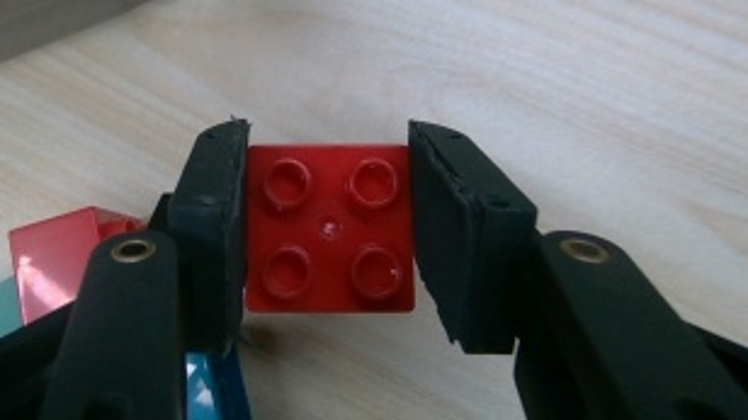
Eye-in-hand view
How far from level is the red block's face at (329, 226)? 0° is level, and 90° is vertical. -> 6 degrees.
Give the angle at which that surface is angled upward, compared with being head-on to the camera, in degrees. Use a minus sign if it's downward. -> 0
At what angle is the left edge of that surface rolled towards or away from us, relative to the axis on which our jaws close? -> 1 degree towards.
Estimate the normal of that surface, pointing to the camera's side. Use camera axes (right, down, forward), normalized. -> (0.19, -0.03, -0.98)
